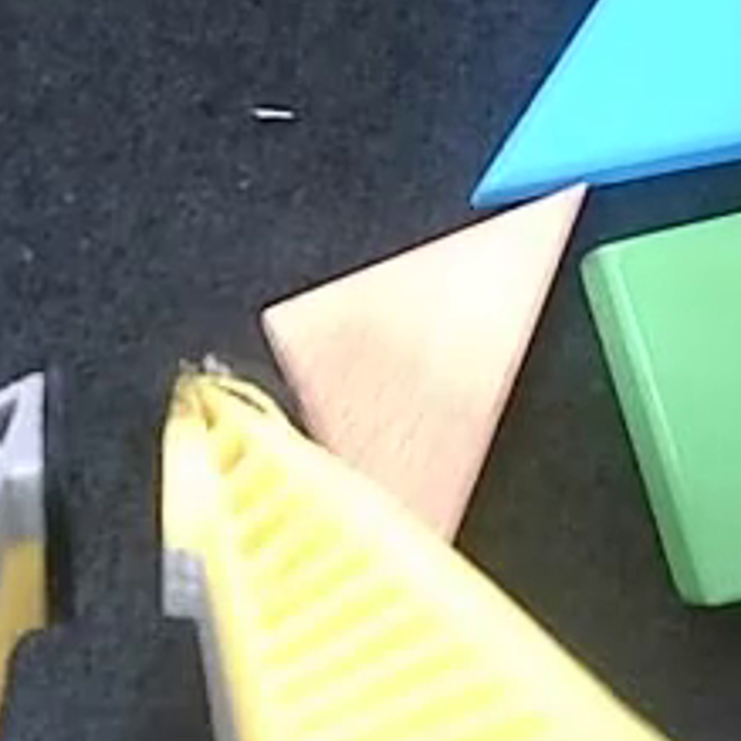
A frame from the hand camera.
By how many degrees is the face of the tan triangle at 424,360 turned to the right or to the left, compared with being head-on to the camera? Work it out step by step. Normal (right, down, forward): x=0.06, y=-0.10, z=-0.99
Result: right by 5 degrees
